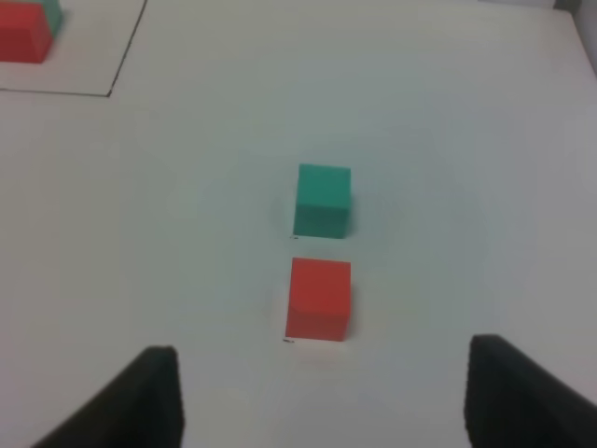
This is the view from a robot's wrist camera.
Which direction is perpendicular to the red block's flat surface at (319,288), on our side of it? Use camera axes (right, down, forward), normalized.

x=0.11, y=-0.61, z=-0.79

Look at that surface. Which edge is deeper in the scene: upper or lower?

the upper edge

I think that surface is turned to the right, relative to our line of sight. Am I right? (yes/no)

yes

